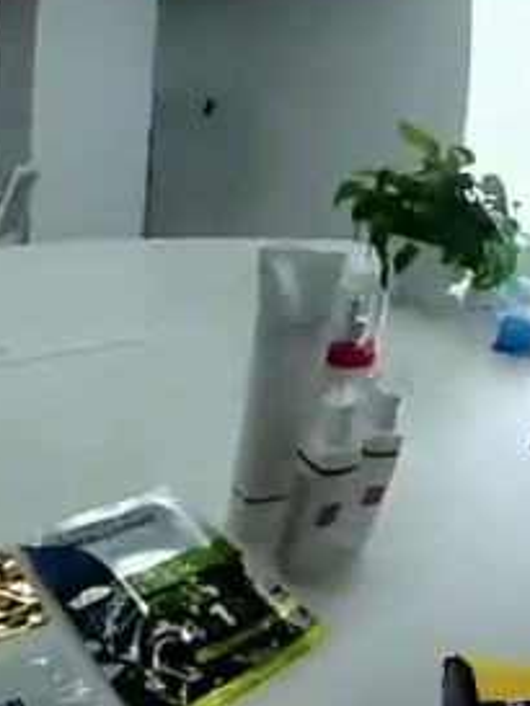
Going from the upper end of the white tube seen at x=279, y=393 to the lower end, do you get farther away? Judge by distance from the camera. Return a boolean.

True

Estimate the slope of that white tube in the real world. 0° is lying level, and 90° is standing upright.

87 degrees

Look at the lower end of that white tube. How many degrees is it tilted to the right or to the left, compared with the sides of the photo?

Left by 12 degrees

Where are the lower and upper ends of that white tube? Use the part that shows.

x=244, y=540 and x=305, y=245

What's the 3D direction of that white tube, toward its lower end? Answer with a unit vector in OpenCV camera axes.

(-0.17, 0.94, 0.30)

